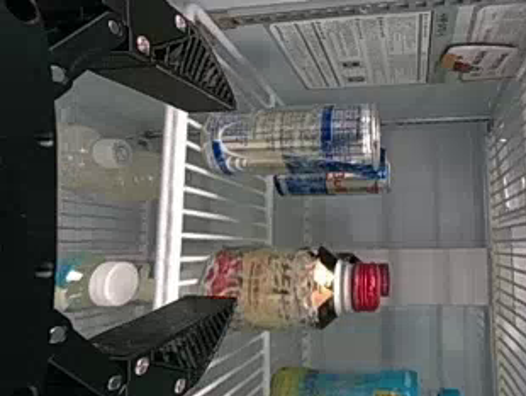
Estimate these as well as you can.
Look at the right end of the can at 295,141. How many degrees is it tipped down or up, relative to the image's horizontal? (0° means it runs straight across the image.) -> Up by 3 degrees.
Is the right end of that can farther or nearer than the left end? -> Nearer.
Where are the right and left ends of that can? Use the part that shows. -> 379,136 and 203,145
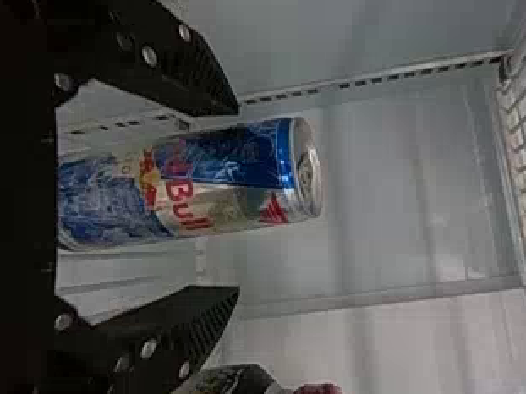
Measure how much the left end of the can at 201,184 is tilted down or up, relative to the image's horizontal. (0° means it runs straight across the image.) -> Down by 10 degrees.
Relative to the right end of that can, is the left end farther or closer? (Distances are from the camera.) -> Farther.
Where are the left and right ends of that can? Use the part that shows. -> 49,212 and 319,163
